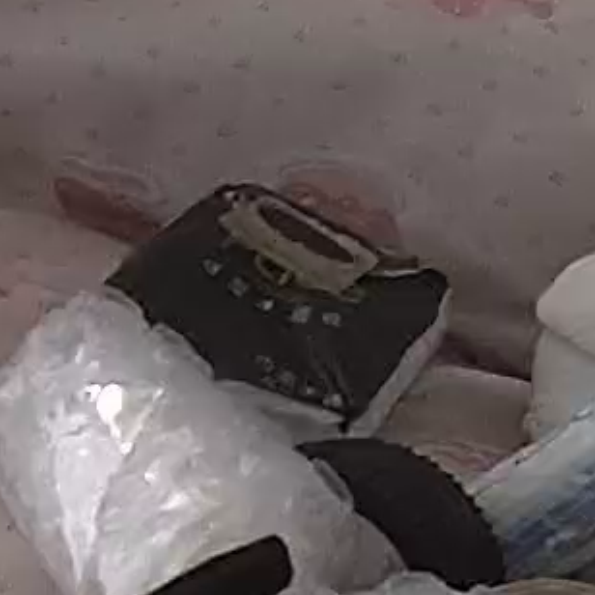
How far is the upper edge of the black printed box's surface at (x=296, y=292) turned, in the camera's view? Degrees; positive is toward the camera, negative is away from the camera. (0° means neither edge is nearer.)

-53

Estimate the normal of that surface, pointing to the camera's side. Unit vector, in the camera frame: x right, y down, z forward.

x=0.25, y=-0.77, z=-0.59

